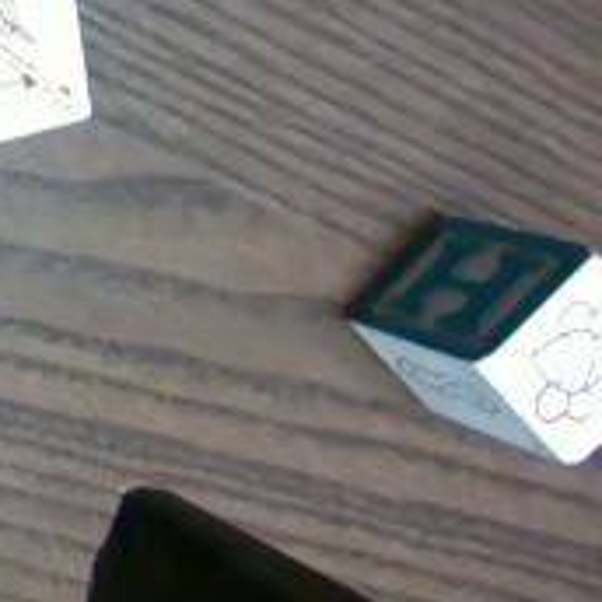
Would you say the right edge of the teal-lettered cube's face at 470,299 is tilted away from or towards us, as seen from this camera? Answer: Towards.
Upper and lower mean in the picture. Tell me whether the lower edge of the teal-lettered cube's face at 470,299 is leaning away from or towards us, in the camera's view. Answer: Towards.
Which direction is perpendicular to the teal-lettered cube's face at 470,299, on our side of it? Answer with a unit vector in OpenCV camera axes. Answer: x=-0.40, y=-0.63, z=-0.67
